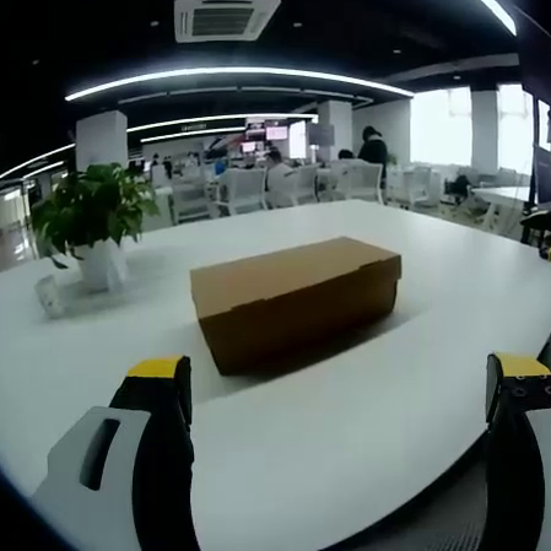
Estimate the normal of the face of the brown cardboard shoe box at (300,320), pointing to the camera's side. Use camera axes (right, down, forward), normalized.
(0.35, 0.40, -0.85)
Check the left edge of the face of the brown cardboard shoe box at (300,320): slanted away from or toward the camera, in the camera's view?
toward
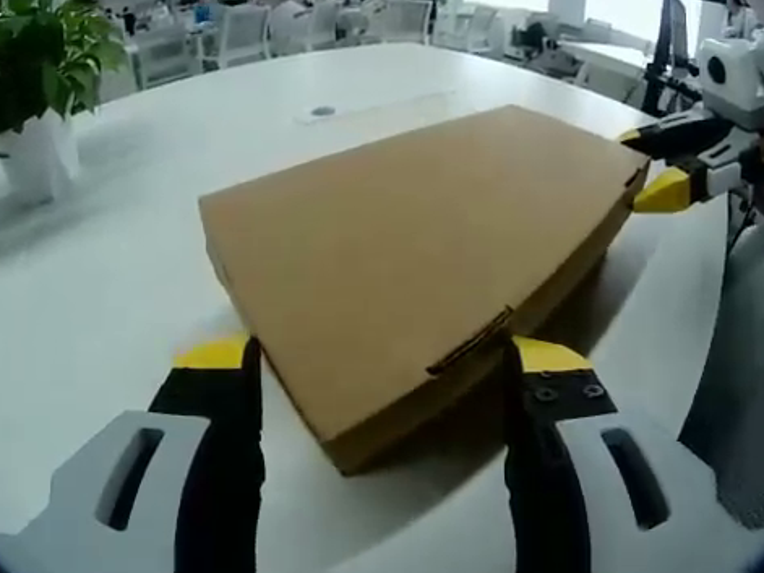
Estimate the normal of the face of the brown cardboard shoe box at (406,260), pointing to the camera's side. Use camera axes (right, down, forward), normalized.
(0.00, -0.66, -0.75)
